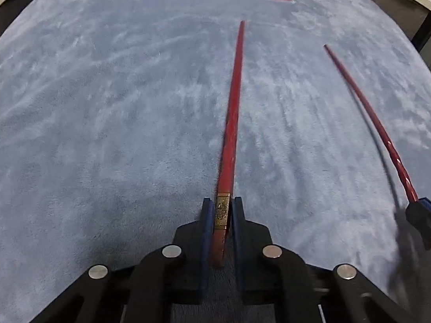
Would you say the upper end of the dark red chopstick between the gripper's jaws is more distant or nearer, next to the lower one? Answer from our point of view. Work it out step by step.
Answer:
Ends: upper (241, 21); lower (216, 267)
Axis, lower to upper (right, down, forward): (0.12, -0.85, 0.51)
Result: more distant
